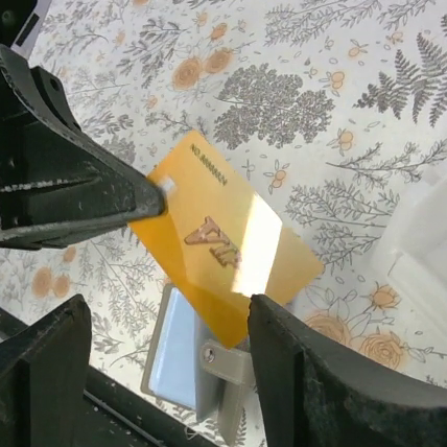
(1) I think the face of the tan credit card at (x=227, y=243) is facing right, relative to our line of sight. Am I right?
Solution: No.
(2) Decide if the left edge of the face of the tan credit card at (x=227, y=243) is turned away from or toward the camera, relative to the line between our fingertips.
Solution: Away from the camera.
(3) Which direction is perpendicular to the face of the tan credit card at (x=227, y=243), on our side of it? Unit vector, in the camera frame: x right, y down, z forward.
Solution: x=-0.32, y=-0.14, z=-0.94
